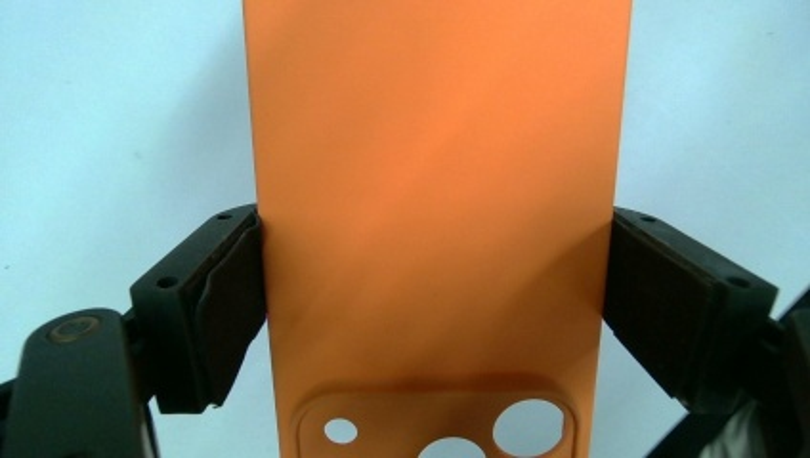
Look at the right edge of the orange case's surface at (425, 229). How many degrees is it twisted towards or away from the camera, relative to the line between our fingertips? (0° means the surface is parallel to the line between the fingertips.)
0°

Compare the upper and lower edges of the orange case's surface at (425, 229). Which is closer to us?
the upper edge

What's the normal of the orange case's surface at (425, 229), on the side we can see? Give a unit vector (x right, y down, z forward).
(0.01, 0.20, -0.98)

